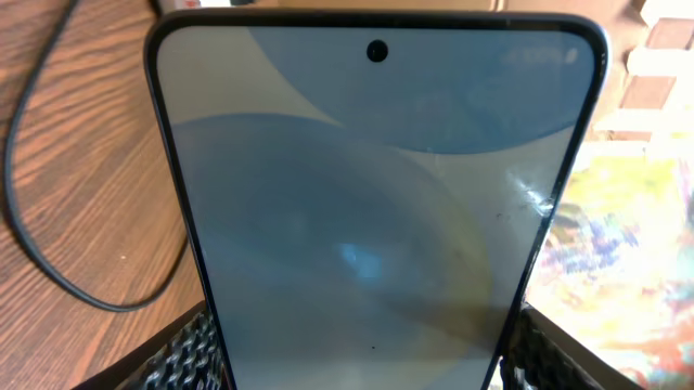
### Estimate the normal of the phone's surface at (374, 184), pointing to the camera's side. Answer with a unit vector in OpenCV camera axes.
[-0.02, 0.47, -0.88]

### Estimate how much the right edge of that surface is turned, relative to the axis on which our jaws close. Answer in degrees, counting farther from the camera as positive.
-1

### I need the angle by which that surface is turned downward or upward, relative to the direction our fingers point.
2 degrees downward

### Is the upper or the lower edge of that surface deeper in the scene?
the lower edge

